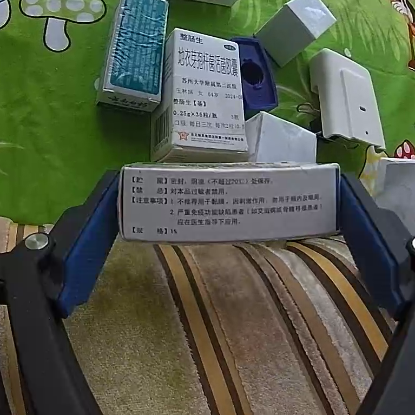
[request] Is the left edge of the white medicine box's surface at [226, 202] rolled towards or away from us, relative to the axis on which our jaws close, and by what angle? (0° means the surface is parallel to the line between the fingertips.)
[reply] 7° towards us
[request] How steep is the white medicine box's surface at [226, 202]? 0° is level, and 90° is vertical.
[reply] 22°
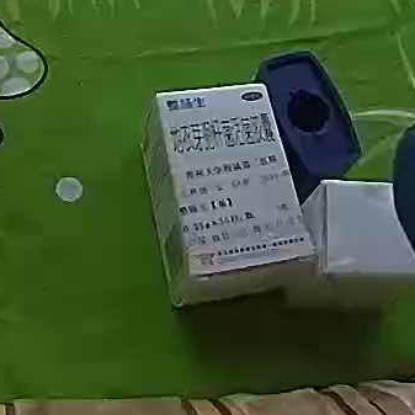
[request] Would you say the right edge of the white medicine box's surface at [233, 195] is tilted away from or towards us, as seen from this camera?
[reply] away from us
